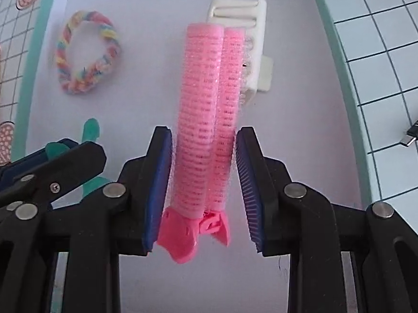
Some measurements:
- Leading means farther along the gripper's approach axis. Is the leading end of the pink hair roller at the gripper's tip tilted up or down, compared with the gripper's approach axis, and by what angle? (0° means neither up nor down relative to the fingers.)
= up by 73°
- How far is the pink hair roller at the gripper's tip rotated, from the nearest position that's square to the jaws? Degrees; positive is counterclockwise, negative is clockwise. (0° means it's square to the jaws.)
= -7
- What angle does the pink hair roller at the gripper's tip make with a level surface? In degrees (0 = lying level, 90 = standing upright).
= 21°
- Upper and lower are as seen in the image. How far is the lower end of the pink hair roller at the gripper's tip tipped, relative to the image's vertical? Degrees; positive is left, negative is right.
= 7
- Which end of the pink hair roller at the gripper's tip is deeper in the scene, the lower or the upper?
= the lower end
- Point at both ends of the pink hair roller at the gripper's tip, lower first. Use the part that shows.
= (x=180, y=263) and (x=207, y=23)
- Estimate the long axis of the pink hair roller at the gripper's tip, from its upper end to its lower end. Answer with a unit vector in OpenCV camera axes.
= x=-0.12, y=0.95, z=0.29
